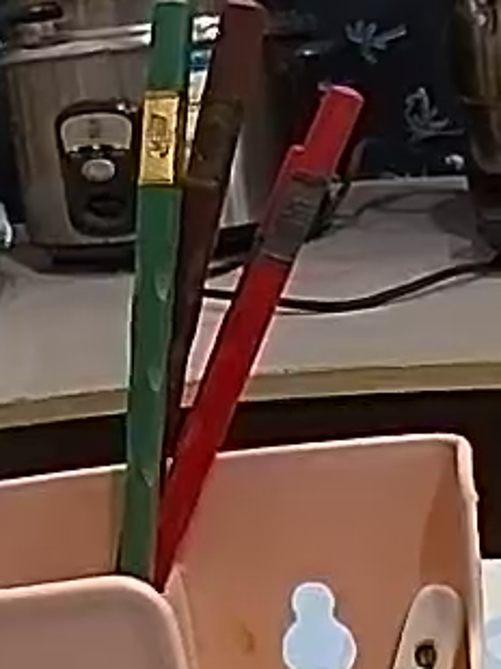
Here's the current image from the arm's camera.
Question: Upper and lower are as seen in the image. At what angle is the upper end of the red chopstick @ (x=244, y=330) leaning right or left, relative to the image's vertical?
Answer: Right by 21°.

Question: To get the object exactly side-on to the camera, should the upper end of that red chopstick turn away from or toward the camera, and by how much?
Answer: Turn it toward the camera by 5°.

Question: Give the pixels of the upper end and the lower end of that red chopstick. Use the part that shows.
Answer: (x=344, y=84) and (x=150, y=580)

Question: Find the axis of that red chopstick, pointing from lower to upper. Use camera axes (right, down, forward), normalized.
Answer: [0.34, -0.94, 0.08]

